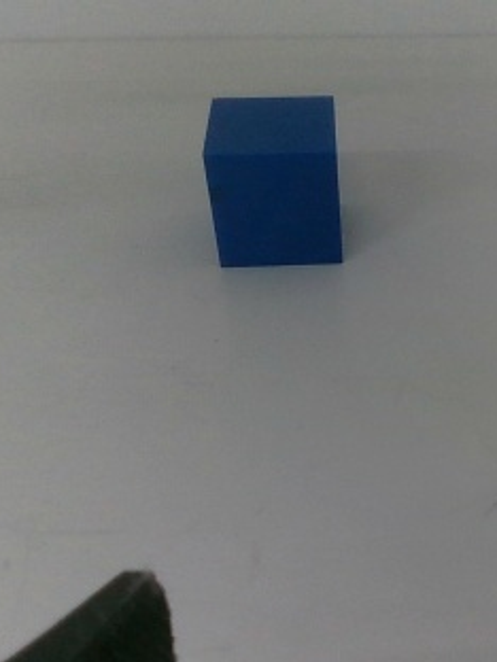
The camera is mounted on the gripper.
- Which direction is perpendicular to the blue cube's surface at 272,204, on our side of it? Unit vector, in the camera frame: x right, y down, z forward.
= [-0.05, 0.60, -0.80]
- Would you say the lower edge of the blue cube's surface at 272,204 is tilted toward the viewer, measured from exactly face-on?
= No.
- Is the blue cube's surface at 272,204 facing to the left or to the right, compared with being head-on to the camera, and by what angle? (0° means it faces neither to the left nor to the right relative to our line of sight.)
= Left by 2°.
